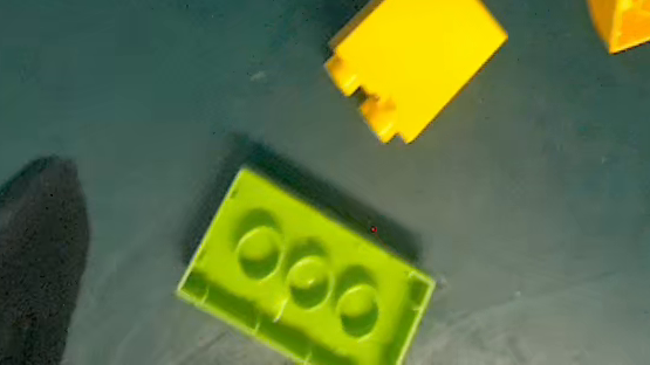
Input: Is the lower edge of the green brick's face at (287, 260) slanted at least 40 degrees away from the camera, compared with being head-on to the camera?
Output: No
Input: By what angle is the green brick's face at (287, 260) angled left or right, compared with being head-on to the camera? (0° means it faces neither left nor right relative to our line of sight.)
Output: 4 degrees right
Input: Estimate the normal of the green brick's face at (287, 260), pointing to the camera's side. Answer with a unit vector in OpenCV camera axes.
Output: [0.10, 0.22, -0.97]
